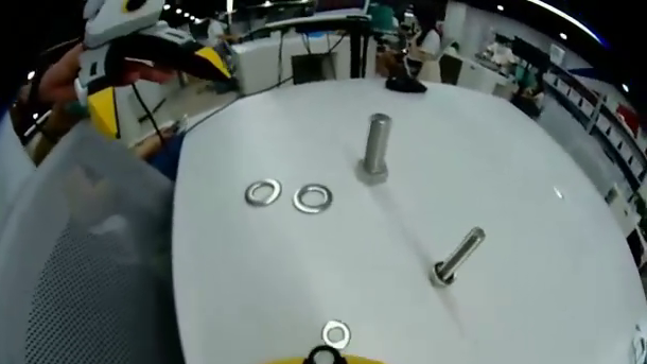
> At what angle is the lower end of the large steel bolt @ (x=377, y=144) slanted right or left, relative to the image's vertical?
Left by 10°.
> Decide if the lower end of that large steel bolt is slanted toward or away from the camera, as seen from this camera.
Away.
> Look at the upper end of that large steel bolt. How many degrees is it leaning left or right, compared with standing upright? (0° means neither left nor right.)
Right by 1°.
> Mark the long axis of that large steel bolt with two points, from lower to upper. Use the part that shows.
(x=371, y=175) and (x=382, y=113)
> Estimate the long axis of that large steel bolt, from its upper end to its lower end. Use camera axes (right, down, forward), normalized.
[0.00, 0.76, 0.65]
